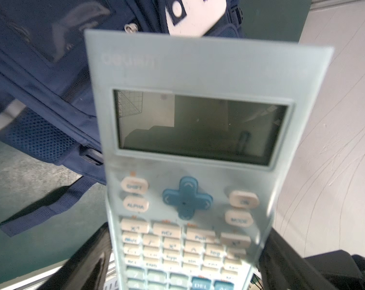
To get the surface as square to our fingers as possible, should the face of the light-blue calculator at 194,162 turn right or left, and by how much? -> Turn it right by 6°
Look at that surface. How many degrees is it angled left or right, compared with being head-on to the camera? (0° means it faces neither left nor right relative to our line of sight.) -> Left by 1°
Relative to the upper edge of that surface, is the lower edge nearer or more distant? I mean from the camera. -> More distant
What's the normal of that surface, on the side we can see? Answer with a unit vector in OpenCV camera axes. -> [-0.09, 0.38, -0.92]
